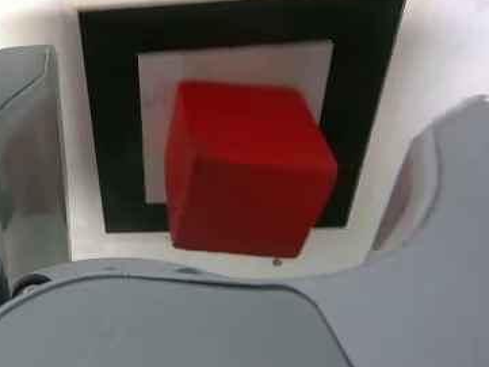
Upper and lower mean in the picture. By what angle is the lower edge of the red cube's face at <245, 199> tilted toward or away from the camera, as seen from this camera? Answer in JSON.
{"direction": "away", "degrees": 45}
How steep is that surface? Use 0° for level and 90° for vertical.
3 deg
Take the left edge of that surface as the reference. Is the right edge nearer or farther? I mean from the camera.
farther
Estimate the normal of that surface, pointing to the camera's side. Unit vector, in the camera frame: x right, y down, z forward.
(0.12, 0.68, -0.73)
